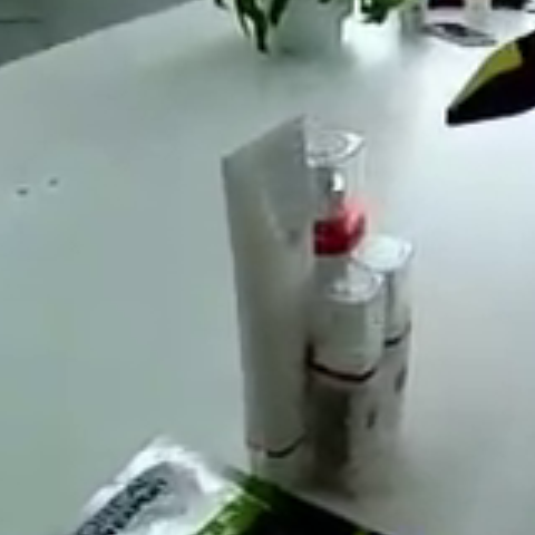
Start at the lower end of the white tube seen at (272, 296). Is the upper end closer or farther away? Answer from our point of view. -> closer
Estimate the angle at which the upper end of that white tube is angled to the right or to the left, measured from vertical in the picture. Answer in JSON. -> {"direction": "left", "degrees": 1}
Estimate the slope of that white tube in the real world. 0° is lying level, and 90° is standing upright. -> 86°
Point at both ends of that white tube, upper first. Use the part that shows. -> (267, 119) and (273, 473)
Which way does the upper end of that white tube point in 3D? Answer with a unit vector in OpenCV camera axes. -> x=-0.02, y=-0.89, z=-0.46
